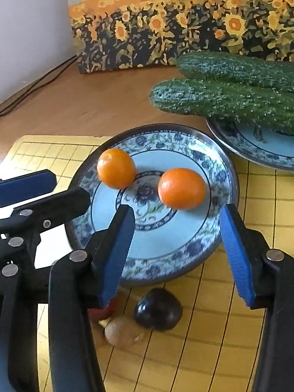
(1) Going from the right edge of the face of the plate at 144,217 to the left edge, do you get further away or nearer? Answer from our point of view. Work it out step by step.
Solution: Normal (right, down, forward): x=-0.32, y=-0.47, z=-0.82
Result: Further away
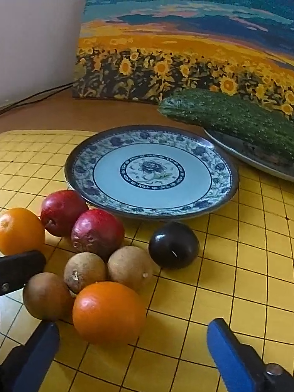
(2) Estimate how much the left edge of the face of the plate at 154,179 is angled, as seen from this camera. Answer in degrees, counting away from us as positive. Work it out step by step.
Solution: Normal (right, down, forward): x=0.05, y=-0.77, z=-0.64
Result: -7
